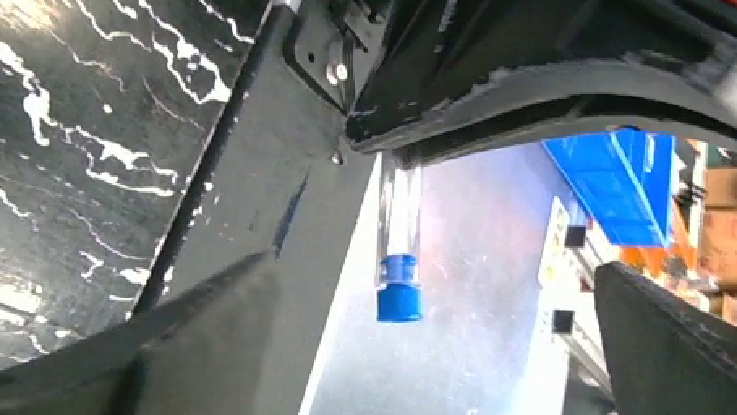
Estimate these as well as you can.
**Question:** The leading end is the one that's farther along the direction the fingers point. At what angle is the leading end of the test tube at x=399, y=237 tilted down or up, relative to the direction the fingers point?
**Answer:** up by 18°

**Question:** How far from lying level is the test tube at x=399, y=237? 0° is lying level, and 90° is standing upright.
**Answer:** 10°

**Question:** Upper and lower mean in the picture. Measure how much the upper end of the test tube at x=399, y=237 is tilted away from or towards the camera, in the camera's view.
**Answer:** away by 18°

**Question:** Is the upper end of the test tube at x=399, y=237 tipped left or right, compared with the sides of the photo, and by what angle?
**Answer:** right by 1°

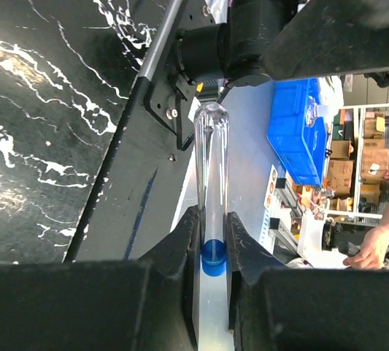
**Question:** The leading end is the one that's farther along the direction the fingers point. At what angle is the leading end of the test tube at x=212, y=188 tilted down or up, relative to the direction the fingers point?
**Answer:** up by 71°

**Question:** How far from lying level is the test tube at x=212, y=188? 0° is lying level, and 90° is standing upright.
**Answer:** 13°

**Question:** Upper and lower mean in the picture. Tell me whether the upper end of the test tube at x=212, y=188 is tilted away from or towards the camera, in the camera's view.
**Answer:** towards

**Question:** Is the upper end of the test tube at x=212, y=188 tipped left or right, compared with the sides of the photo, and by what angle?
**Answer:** left by 1°

